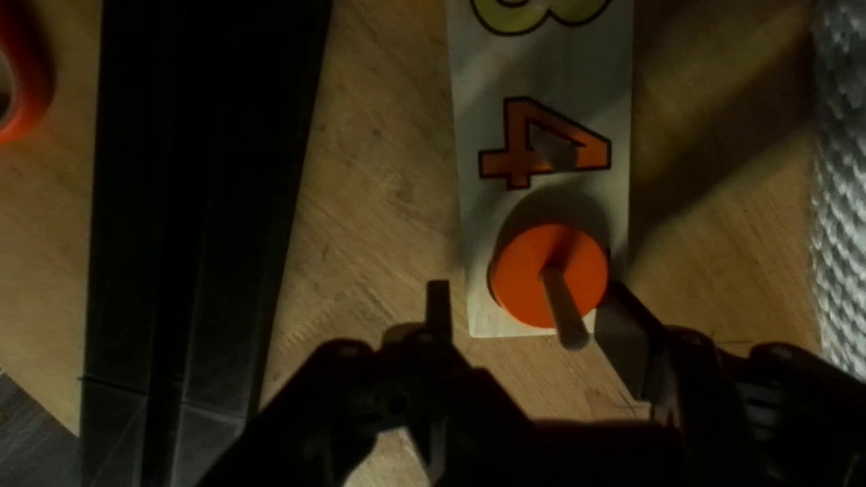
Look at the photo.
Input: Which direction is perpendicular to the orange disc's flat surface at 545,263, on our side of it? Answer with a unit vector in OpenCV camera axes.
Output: (-0.25, 0.24, -0.94)
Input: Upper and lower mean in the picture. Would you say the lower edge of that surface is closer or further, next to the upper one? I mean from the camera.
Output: further
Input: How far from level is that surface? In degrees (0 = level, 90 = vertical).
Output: 13 degrees
